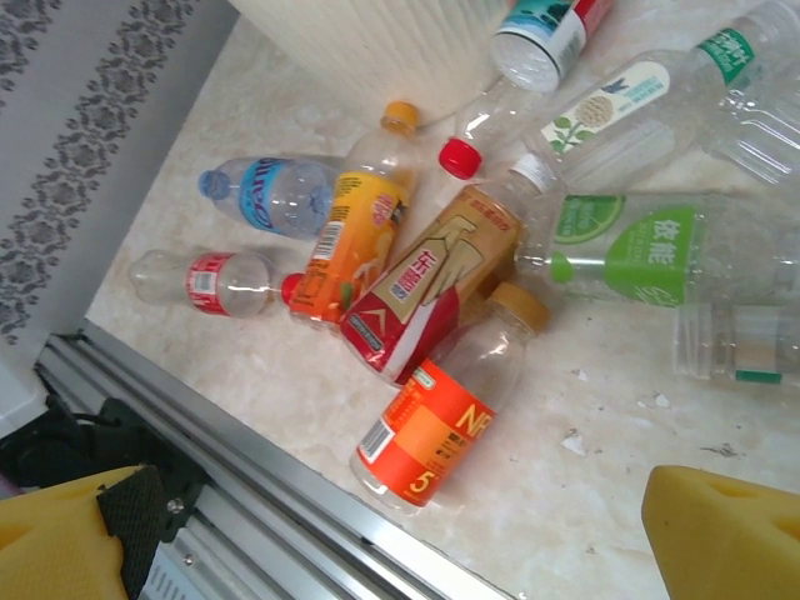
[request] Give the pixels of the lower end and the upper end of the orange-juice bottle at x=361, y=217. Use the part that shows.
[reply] x=318, y=326 and x=406, y=103
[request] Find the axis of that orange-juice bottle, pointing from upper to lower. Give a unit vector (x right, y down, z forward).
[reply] x=-0.31, y=0.89, z=-0.33
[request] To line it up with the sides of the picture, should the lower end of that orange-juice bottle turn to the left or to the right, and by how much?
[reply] Turn it 22° to the right.
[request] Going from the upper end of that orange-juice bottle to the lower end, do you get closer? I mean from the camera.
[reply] Yes.
